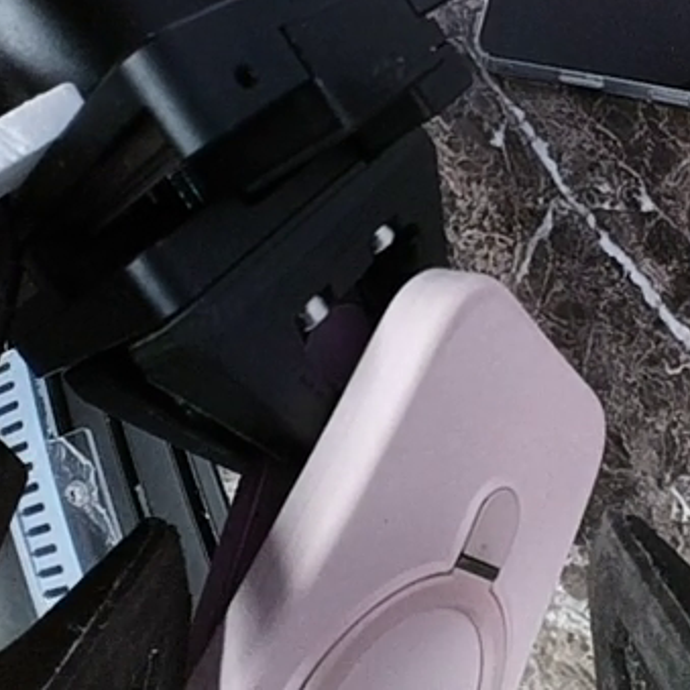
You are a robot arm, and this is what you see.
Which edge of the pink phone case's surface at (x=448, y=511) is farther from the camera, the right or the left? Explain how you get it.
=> Normal (right, down, forward): x=0.64, y=0.14, z=-0.75
Result: Right
